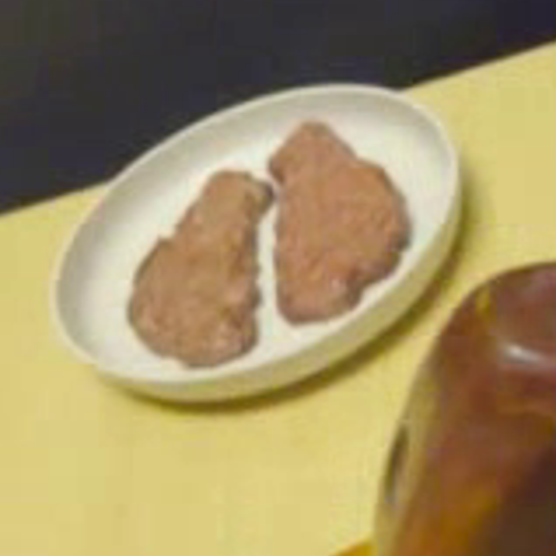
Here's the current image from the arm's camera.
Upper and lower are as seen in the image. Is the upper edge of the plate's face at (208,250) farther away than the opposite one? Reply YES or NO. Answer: YES
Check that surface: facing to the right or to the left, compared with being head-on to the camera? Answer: to the left
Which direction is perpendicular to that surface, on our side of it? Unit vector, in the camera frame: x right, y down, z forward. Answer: [-0.44, -0.65, -0.62]
